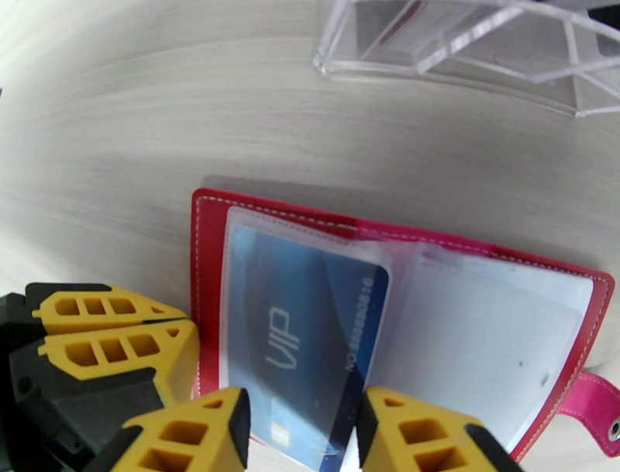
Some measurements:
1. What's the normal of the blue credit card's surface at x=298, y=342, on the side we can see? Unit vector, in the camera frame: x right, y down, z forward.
x=-0.42, y=0.11, z=-0.90
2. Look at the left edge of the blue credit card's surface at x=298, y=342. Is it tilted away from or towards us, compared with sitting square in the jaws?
Away from us.
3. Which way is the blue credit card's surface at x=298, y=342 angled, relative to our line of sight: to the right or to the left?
To the left.
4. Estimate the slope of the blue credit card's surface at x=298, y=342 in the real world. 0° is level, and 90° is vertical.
10°.
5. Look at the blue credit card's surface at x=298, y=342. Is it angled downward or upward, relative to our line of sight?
Downward.
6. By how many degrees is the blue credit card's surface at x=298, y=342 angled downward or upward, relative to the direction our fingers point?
Upward by 20°.
